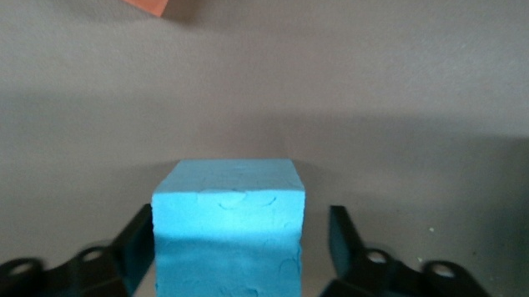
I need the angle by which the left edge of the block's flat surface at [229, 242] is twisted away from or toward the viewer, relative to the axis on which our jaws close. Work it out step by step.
Normal (right, down, forward): (0.04, 0.22, -0.98)
Line between the fingertips: (1.00, -0.01, -0.01)
Result: toward the viewer by 2°

